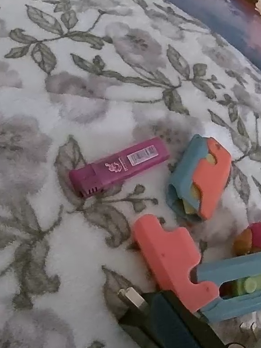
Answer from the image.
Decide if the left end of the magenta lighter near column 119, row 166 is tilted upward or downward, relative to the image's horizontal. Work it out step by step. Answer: Ends: left column 73, row 188; right column 165, row 145
Result: downward
